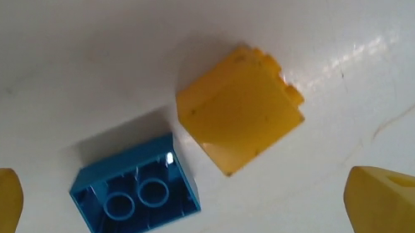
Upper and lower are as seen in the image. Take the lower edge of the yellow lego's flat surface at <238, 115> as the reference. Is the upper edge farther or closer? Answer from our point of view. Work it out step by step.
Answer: Normal (right, down, forward): x=0.14, y=0.36, z=-0.92
Result: Closer.
